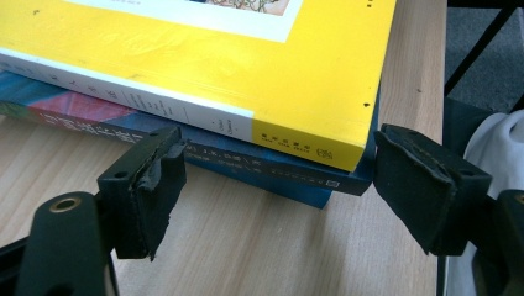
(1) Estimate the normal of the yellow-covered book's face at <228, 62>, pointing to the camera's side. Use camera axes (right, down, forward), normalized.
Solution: [-0.05, -0.46, -0.88]
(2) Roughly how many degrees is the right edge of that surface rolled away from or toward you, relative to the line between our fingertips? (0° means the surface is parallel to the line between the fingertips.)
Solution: toward by 3°
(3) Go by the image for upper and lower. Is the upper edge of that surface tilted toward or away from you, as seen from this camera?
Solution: away
